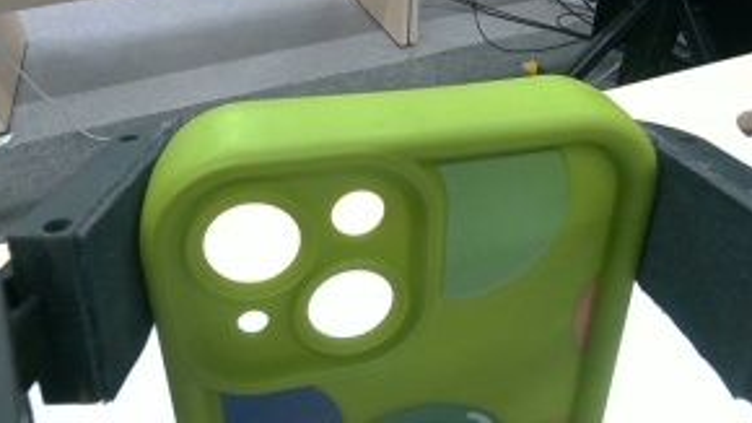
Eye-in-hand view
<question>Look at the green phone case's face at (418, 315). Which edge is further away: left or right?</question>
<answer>right</answer>
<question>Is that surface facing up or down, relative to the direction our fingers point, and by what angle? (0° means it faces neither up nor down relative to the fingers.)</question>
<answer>down by 2°</answer>
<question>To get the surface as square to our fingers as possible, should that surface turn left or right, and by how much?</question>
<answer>turn it left by 8°</answer>
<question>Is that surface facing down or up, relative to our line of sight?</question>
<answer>down</answer>
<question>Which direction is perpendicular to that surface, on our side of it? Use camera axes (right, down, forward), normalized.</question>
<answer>[0.18, 0.48, -0.86]</answer>
